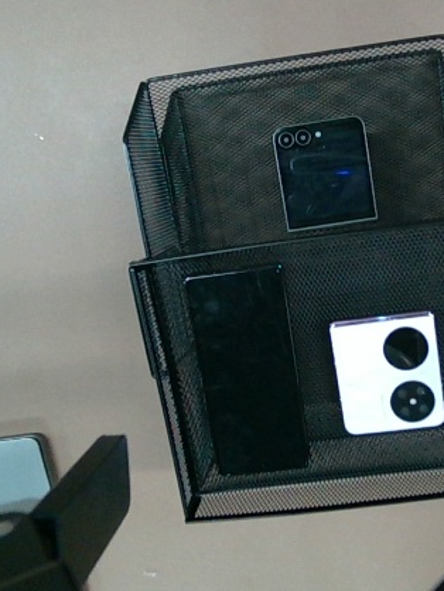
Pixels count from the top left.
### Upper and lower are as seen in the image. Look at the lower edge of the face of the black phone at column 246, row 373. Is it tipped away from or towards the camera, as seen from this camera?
Away

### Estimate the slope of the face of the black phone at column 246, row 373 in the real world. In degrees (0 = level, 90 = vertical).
3°

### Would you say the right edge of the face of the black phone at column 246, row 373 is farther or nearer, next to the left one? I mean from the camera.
Nearer

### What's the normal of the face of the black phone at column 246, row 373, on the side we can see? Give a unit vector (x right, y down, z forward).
(-0.22, 0.29, -0.93)

